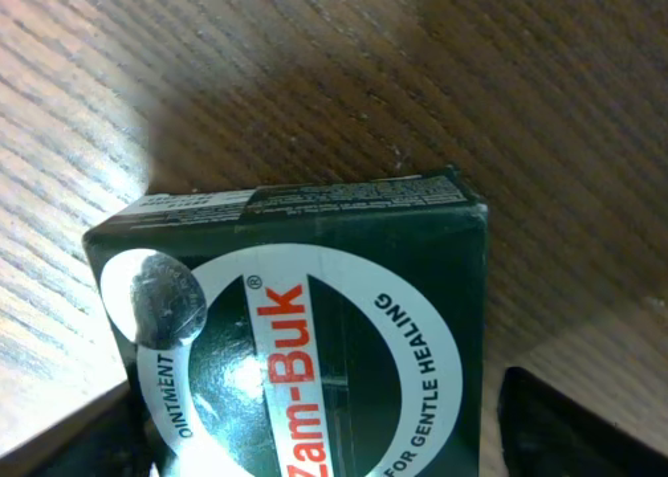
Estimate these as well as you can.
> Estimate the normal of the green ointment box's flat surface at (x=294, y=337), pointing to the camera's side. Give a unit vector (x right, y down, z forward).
[-0.02, 0.35, -0.94]
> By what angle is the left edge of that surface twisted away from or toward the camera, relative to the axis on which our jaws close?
Away from the camera by 2 degrees
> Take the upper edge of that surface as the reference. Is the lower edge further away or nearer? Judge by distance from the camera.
Further away
